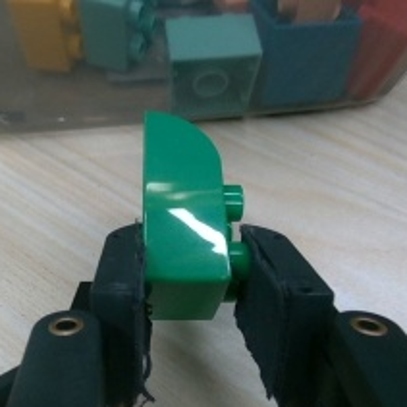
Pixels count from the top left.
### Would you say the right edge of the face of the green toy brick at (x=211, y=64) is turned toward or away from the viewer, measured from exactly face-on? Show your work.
Normal (right, down, forward): (0.16, 0.87, -0.48)
Result: Away

